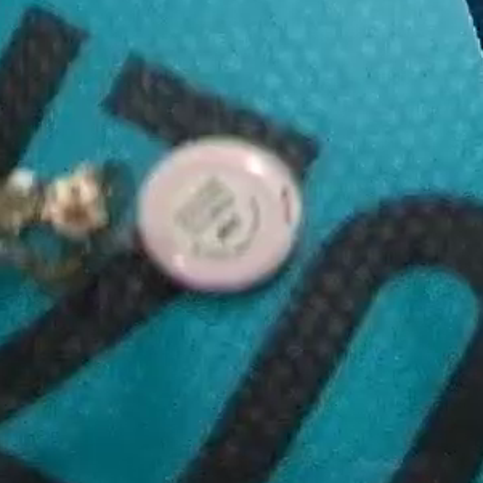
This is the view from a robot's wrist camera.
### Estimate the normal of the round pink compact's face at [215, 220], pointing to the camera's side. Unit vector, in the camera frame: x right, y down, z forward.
[-0.14, 0.06, -0.99]

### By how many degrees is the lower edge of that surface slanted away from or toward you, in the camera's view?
Away by 2°.

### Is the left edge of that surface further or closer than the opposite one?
Further.

